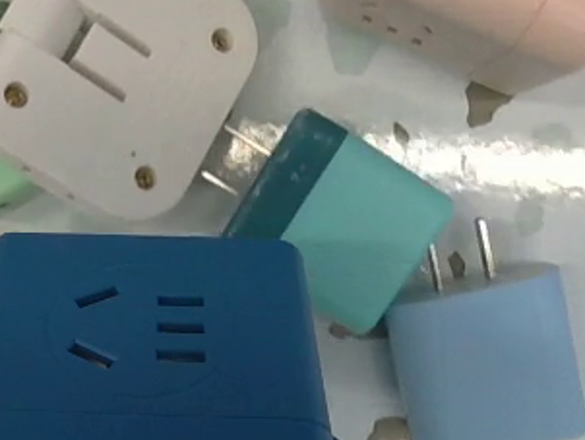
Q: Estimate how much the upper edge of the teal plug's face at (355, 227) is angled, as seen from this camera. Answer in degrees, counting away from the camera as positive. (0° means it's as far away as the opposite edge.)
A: -5
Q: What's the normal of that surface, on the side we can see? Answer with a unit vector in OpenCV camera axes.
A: [0.01, 0.07, -1.00]
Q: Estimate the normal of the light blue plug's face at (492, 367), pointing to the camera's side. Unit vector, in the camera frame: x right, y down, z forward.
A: [-0.02, 0.04, -1.00]
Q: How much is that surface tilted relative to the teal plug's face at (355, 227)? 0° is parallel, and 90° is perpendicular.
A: 3 degrees.
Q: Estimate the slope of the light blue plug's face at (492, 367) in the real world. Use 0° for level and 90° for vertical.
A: 1 degree.
